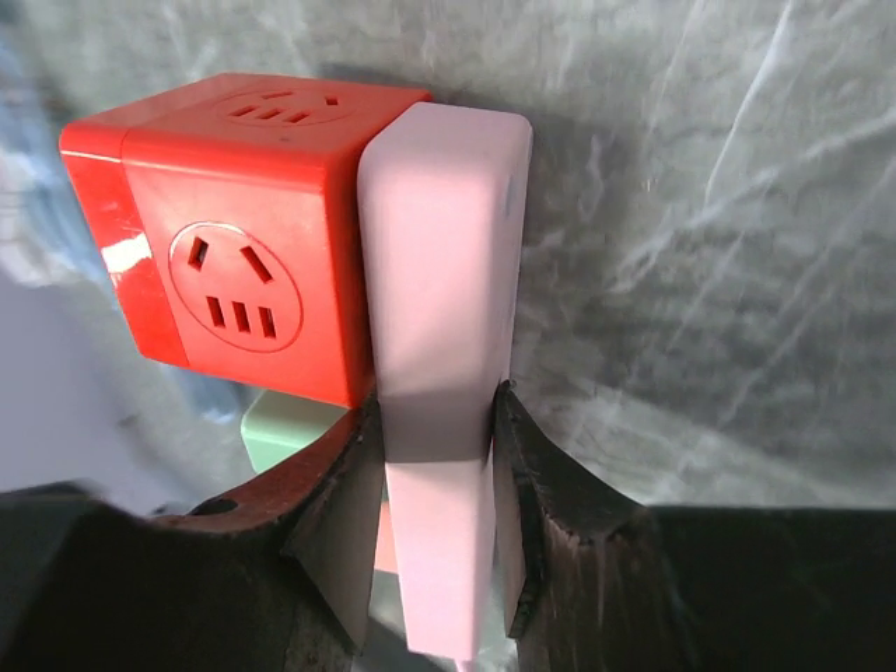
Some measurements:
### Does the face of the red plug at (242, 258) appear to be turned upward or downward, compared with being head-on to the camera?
downward

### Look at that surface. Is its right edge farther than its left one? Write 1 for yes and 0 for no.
0

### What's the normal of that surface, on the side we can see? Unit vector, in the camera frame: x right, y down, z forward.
(-0.29, 0.57, -0.77)

